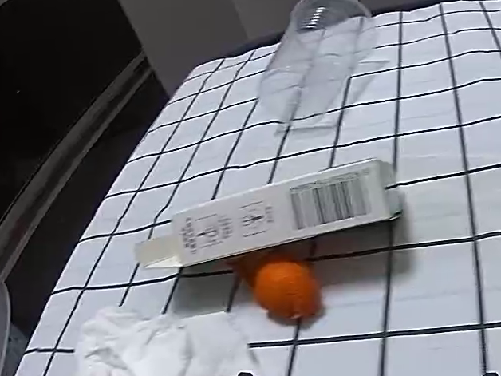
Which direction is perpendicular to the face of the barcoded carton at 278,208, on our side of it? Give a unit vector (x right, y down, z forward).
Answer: x=-0.41, y=-0.12, z=-0.90
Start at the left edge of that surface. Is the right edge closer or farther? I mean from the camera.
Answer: closer
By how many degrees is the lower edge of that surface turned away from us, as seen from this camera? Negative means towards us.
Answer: -5
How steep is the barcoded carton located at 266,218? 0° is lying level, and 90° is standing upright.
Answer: 1 degree
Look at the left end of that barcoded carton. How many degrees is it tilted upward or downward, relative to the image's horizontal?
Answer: 15 degrees down
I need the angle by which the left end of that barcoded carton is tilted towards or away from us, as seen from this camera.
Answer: 23 degrees away
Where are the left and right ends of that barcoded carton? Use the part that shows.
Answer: 135,254 and 398,185
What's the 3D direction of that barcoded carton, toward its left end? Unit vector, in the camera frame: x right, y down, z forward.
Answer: x=-0.89, y=0.25, z=0.38
